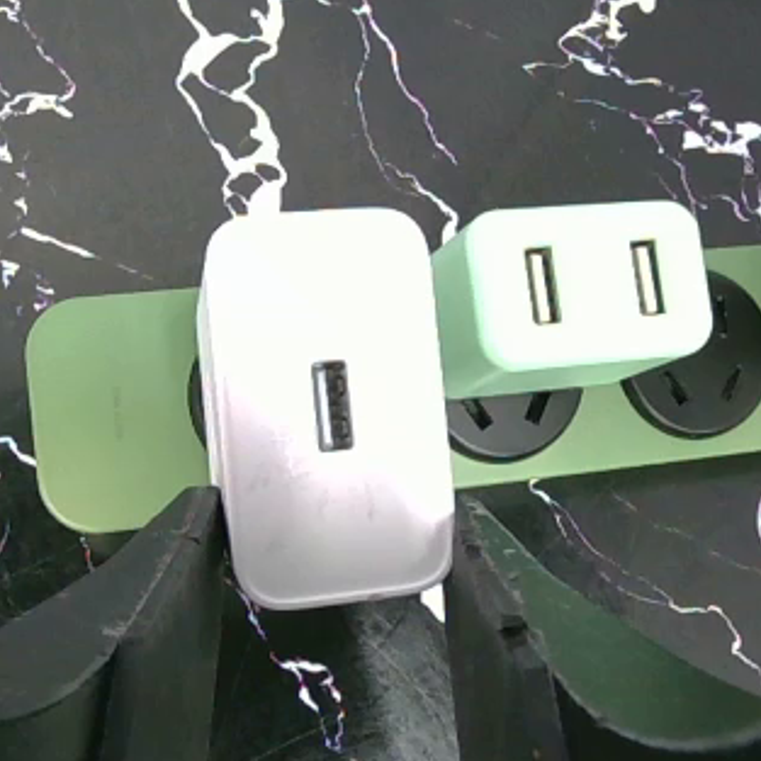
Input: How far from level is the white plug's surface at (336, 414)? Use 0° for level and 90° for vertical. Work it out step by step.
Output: Normal (right, down, forward): (0.19, -0.07, -0.98)
Up: (0.20, -0.26, -0.95)
Result: 11°
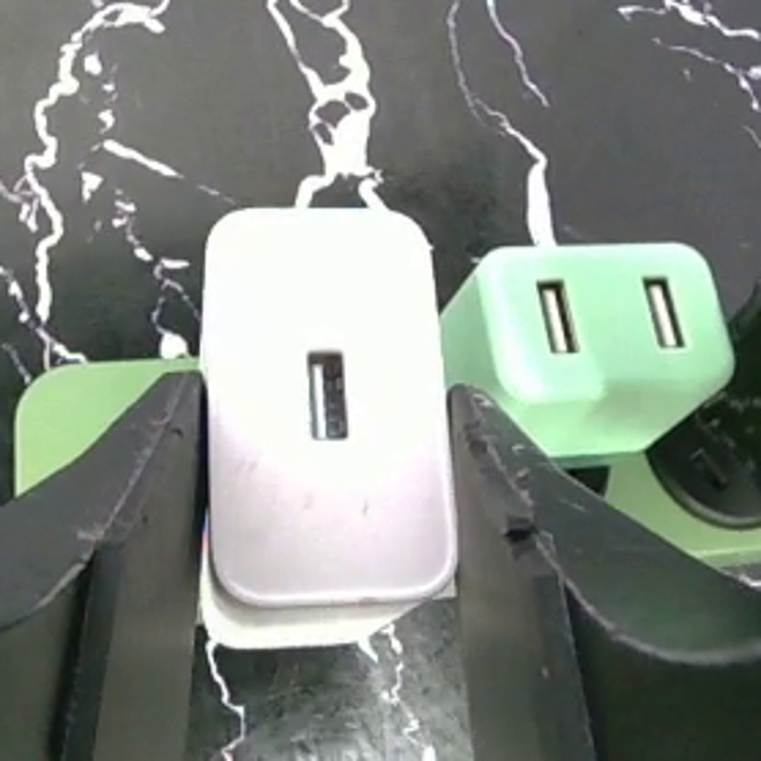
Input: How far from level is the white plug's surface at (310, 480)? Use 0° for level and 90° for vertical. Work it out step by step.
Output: Normal (right, down, forward): (0.12, -0.37, -0.92)
Up: (0.21, -0.17, -0.96)
Result: 12°
